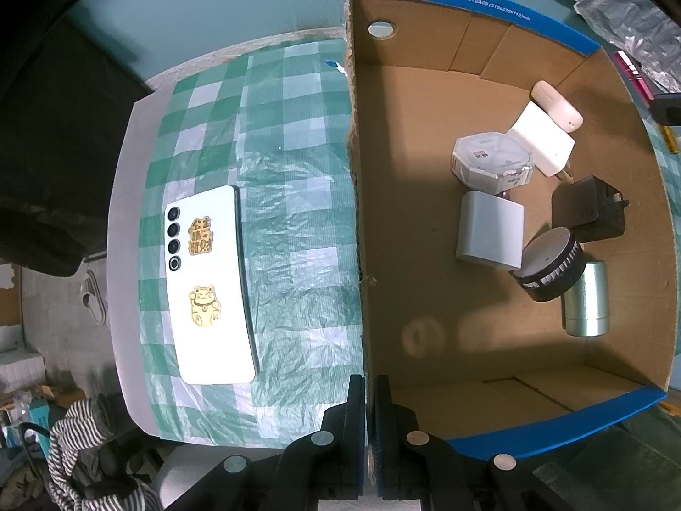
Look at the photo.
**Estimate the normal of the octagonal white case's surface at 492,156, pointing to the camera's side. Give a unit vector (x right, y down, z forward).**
x=-0.22, y=-0.47, z=-0.85

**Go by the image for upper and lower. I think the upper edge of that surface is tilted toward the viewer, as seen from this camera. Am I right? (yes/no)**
No

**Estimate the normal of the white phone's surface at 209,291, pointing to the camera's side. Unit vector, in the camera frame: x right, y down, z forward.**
x=-0.04, y=-0.12, z=-0.99

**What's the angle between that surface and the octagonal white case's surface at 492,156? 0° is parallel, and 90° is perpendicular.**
24 deg

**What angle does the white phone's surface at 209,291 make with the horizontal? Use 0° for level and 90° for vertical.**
1 deg

